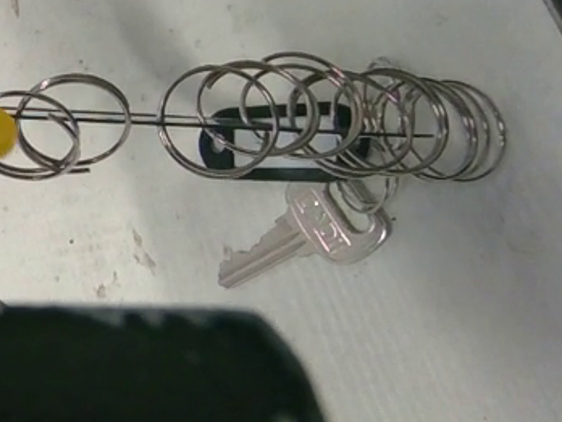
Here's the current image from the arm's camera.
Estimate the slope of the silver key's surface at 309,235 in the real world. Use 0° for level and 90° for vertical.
0°.
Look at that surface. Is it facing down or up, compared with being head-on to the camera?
Down.
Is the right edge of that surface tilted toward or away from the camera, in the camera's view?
Toward.
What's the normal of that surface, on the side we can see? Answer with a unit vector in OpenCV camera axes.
(-0.51, 0.11, -0.85)
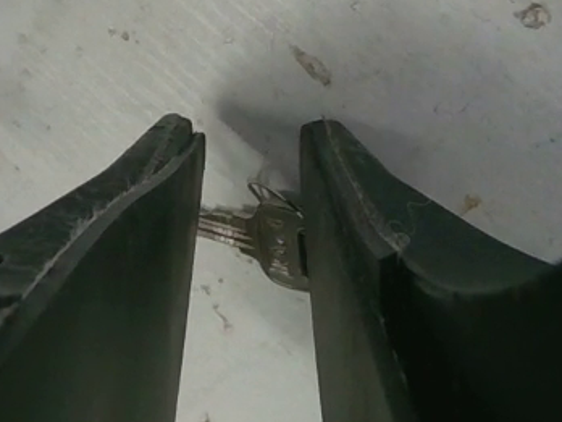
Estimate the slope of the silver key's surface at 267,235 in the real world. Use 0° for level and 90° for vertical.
4°.
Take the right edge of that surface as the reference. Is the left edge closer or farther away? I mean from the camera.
Farther away.
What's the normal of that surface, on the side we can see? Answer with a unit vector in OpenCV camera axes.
(-0.44, 0.49, -0.75)
